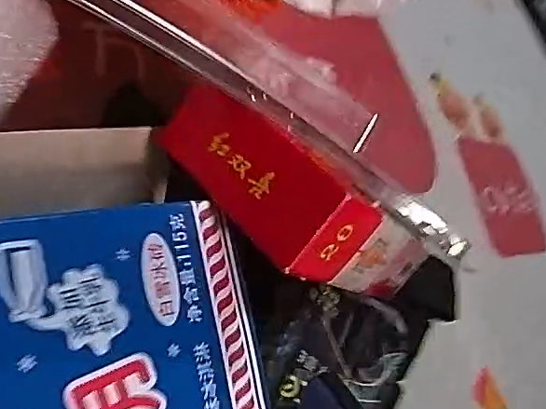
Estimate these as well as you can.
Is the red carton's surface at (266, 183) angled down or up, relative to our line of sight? Up.
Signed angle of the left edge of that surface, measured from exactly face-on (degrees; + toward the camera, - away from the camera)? -21
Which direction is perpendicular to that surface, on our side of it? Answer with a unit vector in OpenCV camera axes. x=-0.34, y=-0.13, z=-0.93
